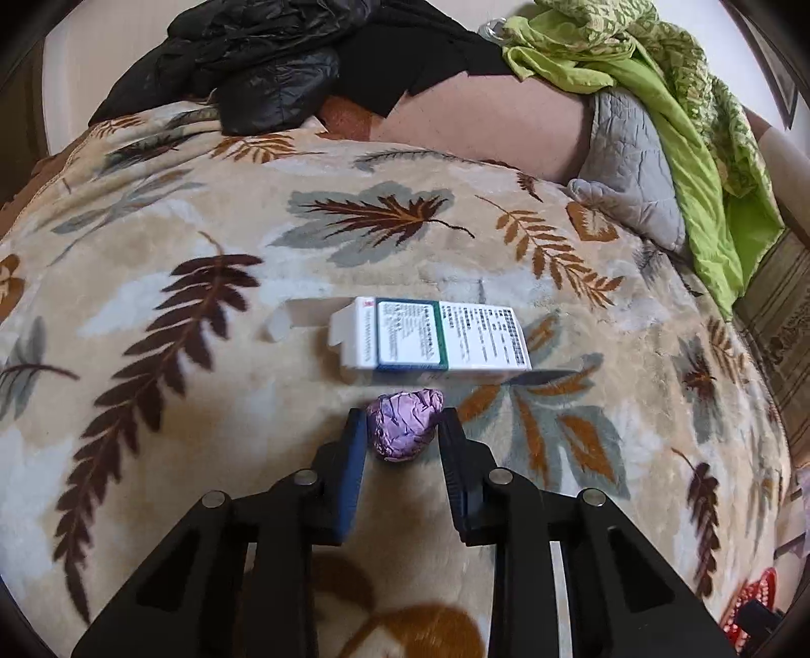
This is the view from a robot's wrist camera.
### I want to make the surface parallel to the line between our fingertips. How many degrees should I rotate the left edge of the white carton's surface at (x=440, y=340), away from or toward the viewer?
Turn it away from the viewer by 11°.

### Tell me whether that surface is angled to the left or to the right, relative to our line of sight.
To the right.

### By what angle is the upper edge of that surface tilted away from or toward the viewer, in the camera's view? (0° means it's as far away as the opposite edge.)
Away from the viewer by 30°.

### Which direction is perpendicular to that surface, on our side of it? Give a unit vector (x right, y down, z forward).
x=0.20, y=-0.51, z=-0.83

